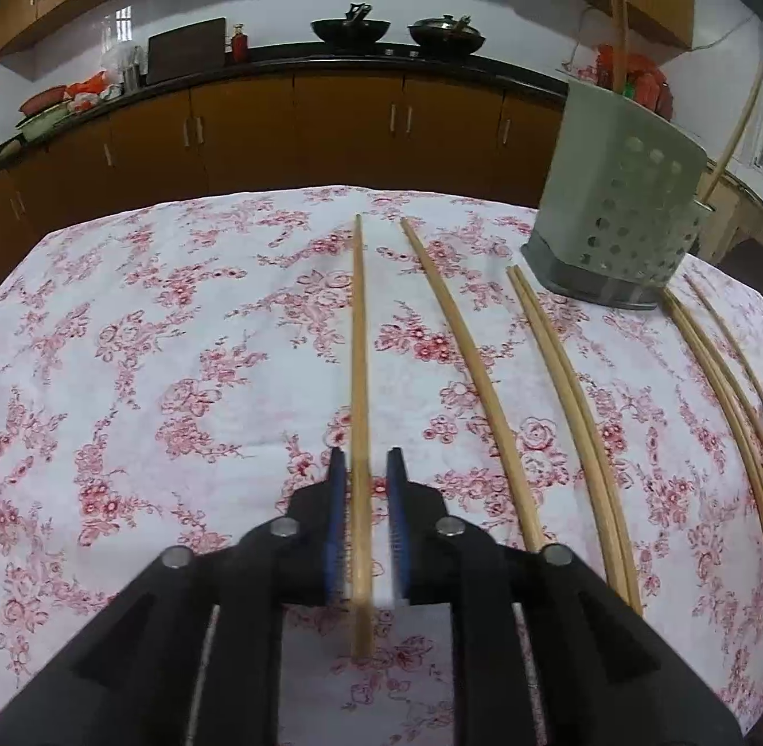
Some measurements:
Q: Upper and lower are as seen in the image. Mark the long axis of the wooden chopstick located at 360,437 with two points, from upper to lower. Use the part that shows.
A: 358,214 and 363,657
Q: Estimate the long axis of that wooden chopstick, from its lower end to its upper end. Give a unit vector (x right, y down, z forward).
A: [-0.05, -0.78, 0.63]
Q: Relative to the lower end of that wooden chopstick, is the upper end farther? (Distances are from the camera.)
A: Yes.
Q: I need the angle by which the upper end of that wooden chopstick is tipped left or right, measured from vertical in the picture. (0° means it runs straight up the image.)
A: 1 deg left.
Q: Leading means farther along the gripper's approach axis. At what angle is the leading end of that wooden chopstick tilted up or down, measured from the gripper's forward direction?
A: 36 deg up.
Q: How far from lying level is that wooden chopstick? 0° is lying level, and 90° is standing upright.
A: 1 deg.
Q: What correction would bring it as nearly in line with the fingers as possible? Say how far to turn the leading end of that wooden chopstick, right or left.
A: Turn it 1 deg right.
